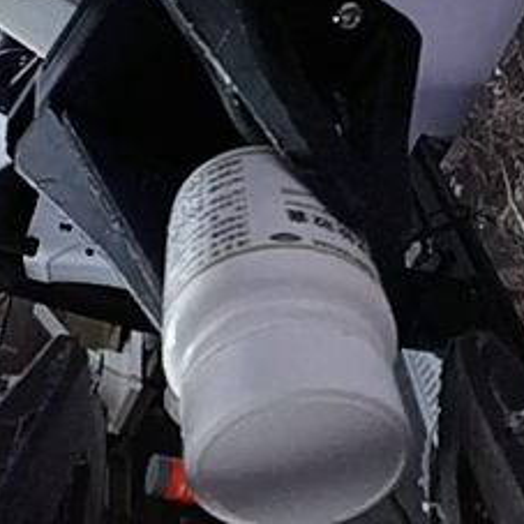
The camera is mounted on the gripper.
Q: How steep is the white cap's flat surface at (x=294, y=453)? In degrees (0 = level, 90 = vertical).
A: 84 degrees
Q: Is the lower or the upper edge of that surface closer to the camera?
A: Upper
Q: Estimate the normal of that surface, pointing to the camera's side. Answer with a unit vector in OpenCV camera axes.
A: x=0.06, y=0.53, z=-0.85
